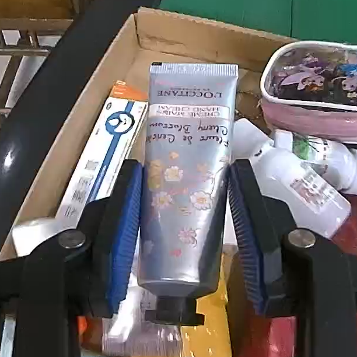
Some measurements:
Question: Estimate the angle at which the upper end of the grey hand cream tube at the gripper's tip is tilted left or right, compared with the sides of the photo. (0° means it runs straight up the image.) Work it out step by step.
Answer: Ends: upper (190, 62); lower (179, 325)
Result: right by 2 degrees

